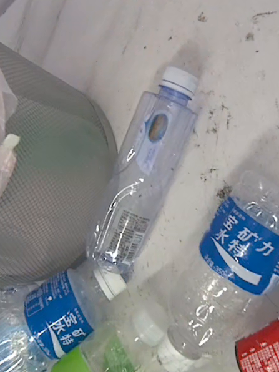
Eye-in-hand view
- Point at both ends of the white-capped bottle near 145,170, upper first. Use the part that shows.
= 185,70 and 105,270
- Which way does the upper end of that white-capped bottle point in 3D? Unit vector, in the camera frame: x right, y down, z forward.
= [0.39, -0.92, -0.06]
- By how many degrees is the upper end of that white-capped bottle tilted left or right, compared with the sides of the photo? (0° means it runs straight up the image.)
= 22° right
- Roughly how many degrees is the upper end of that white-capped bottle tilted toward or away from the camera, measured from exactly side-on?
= 1° toward the camera
